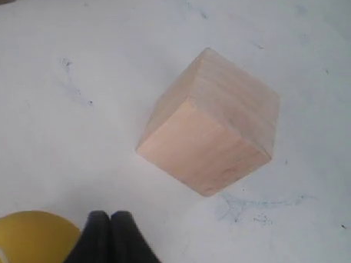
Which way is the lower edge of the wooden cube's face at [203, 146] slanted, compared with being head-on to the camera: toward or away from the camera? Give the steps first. Normal (right, down, forward): (-0.27, 0.66, -0.70)
Result: away from the camera
